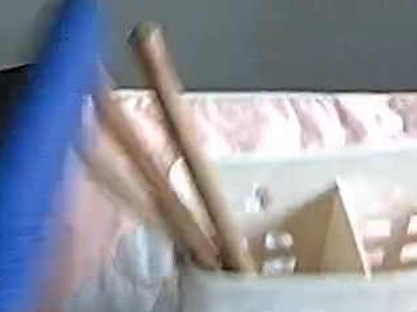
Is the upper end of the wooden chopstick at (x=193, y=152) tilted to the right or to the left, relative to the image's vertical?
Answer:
left
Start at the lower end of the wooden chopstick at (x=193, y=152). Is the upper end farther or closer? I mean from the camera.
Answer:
closer
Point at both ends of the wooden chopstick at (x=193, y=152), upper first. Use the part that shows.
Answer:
(x=141, y=25) and (x=249, y=276)
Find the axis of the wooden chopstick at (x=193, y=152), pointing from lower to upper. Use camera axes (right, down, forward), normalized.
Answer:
x=-0.27, y=-0.68, z=-0.68
